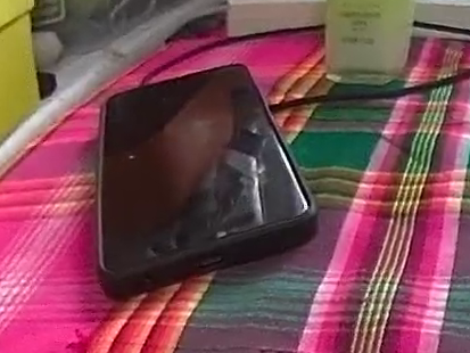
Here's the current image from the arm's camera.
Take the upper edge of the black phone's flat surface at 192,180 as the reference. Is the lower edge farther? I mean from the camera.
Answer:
nope
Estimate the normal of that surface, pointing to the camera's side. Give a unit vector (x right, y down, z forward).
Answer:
(-0.13, -0.87, -0.48)
